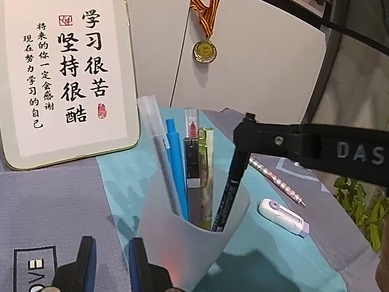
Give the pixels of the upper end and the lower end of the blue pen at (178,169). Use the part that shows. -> (169,118) and (185,220)
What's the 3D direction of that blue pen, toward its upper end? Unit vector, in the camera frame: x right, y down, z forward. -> (-0.15, -0.99, -0.06)
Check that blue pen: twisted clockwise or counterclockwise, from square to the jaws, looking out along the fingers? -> Counterclockwise.
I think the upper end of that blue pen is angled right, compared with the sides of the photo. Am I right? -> No.
